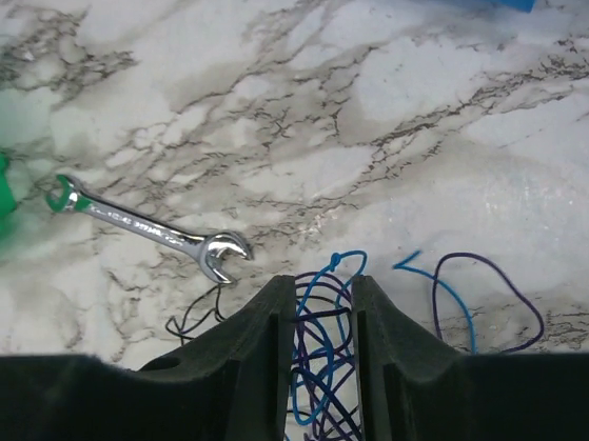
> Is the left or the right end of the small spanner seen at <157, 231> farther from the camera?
Left.
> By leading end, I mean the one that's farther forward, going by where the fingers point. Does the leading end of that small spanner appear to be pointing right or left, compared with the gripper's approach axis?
Left.
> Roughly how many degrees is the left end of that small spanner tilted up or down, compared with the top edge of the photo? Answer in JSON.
{"direction": "up", "degrees": 21}
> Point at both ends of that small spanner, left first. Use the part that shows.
<49, 189> and <248, 266>
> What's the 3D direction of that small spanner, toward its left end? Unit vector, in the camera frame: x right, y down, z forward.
[-0.88, -0.30, 0.37]
